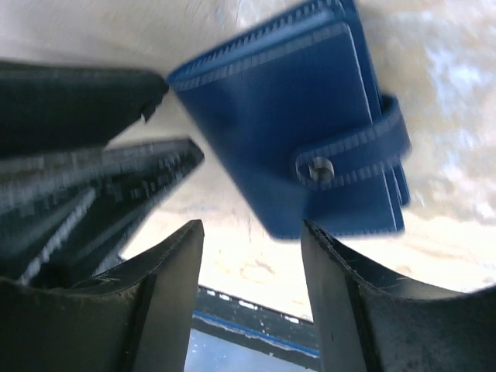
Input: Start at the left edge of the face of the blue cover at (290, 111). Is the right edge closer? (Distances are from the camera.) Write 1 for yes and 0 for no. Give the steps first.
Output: Normal (right, down, forward): x=-0.28, y=0.67, z=-0.68
Result: 1
